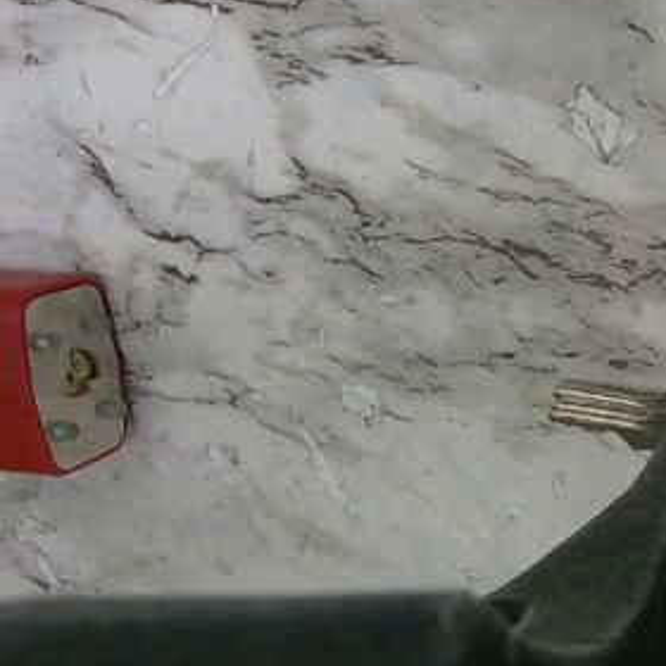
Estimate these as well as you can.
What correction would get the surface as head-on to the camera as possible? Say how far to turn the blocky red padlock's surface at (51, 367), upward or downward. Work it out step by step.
Normal (right, down, forward): (0.85, 0.05, -0.52)
Result: turn it up by 5°
